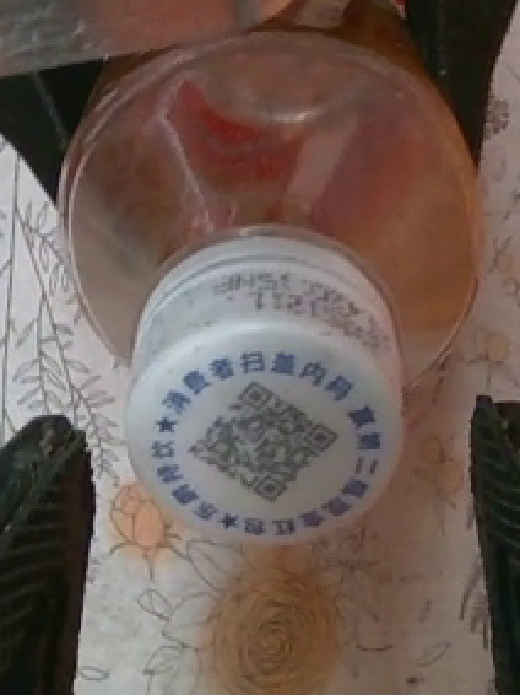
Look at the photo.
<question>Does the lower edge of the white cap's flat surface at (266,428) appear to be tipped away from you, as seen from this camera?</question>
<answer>yes</answer>
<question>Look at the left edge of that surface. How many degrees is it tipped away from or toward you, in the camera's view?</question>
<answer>0°</answer>
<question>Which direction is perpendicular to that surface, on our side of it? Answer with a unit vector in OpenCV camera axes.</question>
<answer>x=0.00, y=0.55, z=-0.83</answer>
